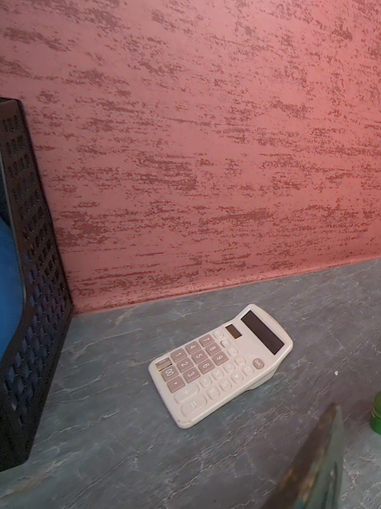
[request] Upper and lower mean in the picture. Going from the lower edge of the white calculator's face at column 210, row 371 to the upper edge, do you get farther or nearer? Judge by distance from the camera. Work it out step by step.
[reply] Normal (right, down, forward): (-0.22, -0.86, -0.47)
Result: Farther
